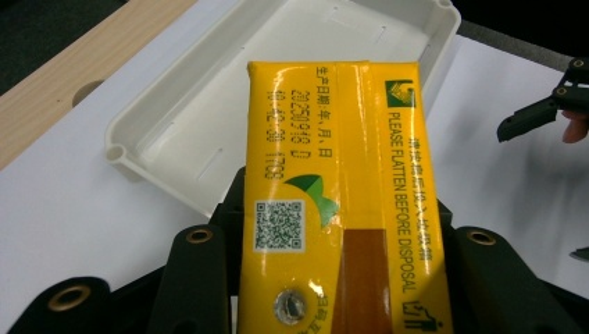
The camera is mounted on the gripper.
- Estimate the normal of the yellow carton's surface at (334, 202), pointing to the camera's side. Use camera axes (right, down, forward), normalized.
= x=0.02, y=-0.26, z=-0.97
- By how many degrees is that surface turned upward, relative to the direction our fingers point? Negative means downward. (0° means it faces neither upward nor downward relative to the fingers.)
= 33
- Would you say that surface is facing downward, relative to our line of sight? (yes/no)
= no
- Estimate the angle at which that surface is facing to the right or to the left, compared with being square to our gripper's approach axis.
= 1 degree right
